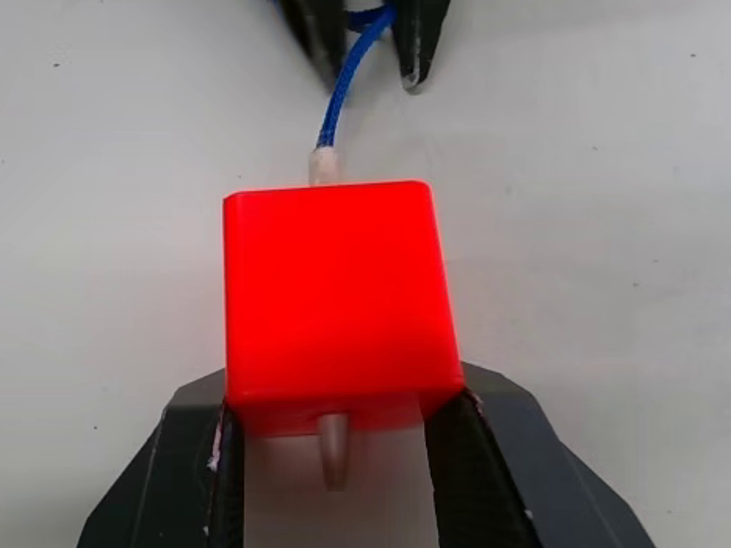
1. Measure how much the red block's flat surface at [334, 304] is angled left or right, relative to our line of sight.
right by 2°
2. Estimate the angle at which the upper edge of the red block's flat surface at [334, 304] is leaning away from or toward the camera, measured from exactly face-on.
away by 20°
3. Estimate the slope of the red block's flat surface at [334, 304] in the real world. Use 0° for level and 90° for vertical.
2°
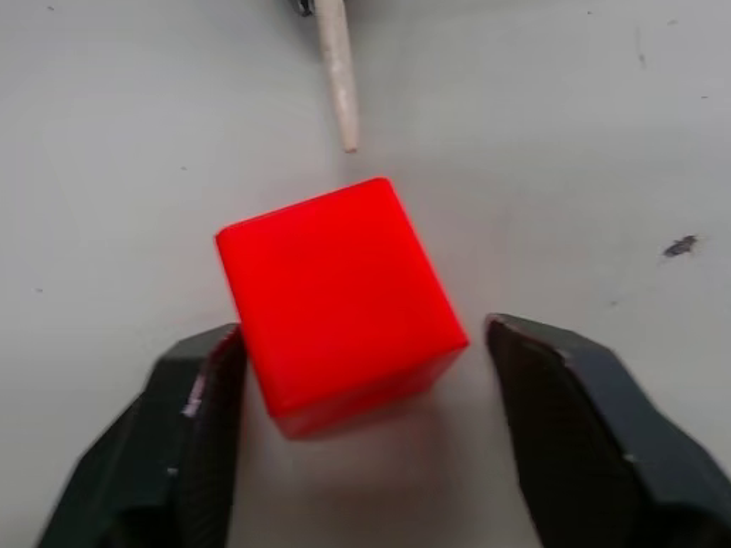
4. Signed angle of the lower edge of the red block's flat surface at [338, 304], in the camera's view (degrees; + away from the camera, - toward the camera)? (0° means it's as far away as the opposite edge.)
-22
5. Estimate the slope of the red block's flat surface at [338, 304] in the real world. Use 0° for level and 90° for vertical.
2°
